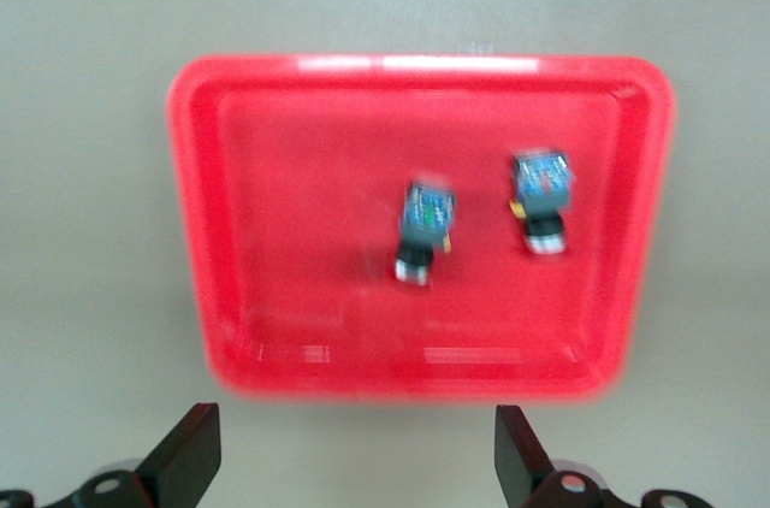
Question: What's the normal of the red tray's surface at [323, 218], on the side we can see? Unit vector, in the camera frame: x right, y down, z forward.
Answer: [-0.02, 0.37, -0.93]

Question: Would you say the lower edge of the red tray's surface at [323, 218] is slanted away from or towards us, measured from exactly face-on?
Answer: away

